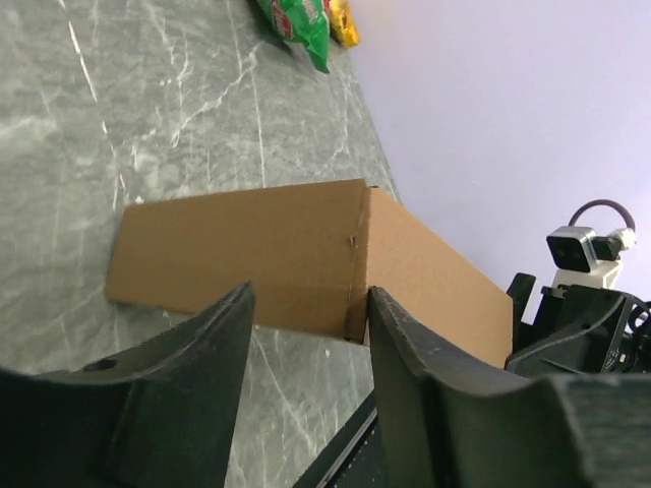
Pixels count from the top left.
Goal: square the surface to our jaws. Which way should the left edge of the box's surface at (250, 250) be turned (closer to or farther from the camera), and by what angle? Turn it closer to the camera by 32 degrees.
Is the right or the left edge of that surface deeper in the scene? Left.
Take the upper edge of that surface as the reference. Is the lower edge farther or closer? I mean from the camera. Closer.
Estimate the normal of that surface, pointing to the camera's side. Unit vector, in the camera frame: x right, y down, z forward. [-0.53, -0.29, -0.80]
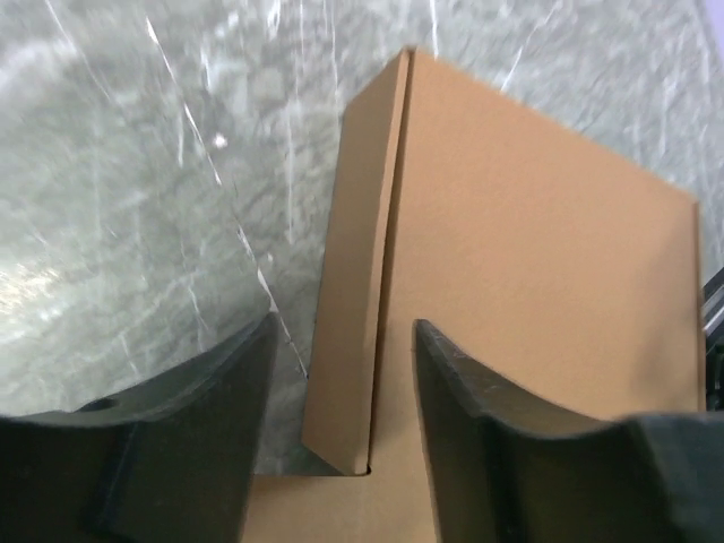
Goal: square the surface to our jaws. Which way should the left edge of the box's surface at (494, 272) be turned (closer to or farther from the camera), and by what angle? Turn it farther from the camera by 28 degrees.
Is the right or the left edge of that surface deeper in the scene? Right.
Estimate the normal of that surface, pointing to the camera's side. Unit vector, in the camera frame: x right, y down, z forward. [0.47, -0.11, -0.87]
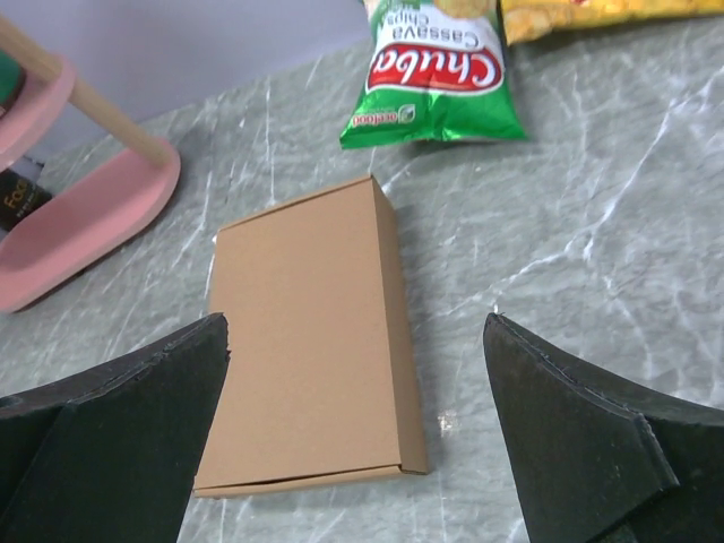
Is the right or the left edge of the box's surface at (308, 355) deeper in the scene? Left.
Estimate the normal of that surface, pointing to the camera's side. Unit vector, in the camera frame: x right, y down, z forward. [-0.40, -0.41, -0.82]
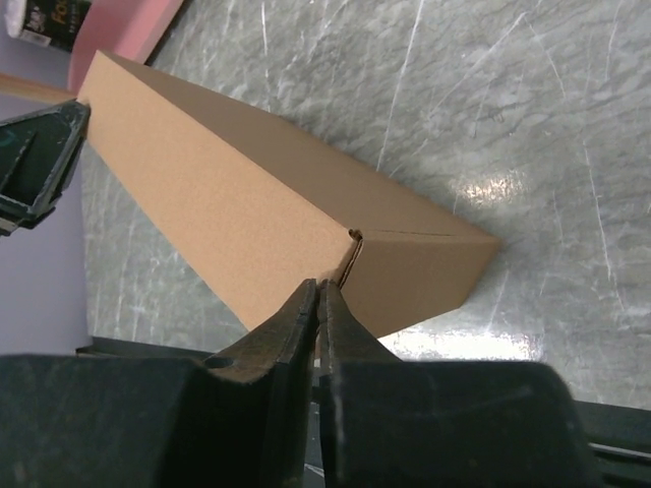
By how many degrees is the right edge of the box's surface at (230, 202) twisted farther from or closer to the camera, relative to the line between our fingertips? Closer by 35 degrees.
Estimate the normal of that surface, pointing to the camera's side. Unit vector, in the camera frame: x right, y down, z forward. [-0.59, -0.06, -0.80]
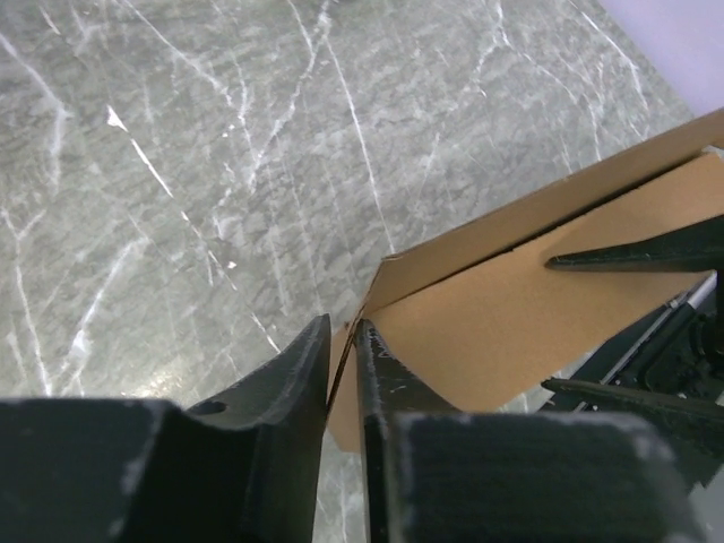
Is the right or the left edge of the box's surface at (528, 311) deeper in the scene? Right.
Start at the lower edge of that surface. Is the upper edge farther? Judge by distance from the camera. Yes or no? Yes.
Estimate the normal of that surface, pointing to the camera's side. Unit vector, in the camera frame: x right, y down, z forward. [0.20, -0.35, -0.92]
